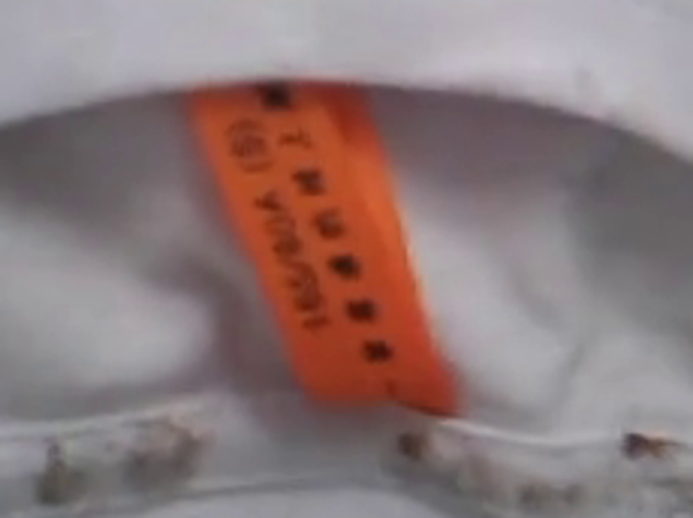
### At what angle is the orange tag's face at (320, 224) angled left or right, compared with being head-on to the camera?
0 deg.

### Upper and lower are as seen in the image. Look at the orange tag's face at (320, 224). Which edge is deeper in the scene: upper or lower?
Lower.

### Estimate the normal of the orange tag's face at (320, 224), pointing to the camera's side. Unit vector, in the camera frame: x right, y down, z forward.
[0.01, 0.26, -0.97]

